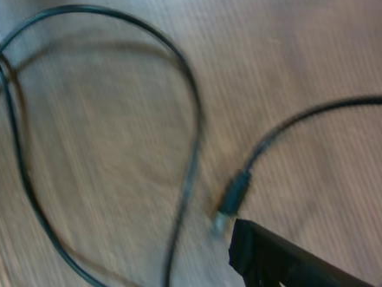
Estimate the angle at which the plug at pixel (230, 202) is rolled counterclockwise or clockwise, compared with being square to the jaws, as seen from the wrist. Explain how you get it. Ends: upper (247, 169); lower (213, 234)
Axis, lower to upper (right, down, forward): (0.42, -0.91, -0.06)
Fingers: (-0.26, -0.46, 0.85)
Result: clockwise by 23°
